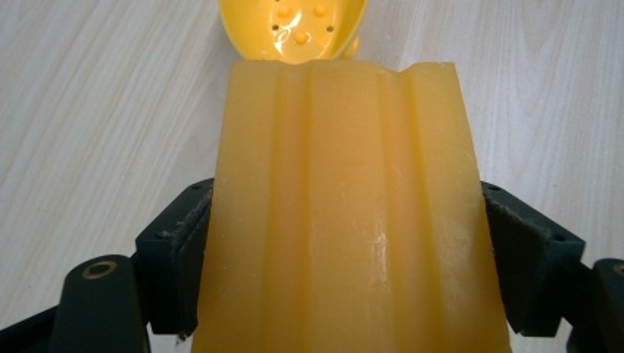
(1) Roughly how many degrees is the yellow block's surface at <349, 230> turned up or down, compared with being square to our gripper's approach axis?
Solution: 37 degrees up.
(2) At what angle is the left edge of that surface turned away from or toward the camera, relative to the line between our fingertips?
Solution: 1 degree away.
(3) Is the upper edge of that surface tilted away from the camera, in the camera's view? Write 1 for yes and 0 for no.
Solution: 1
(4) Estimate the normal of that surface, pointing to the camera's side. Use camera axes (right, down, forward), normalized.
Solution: (-0.02, -0.33, -0.95)
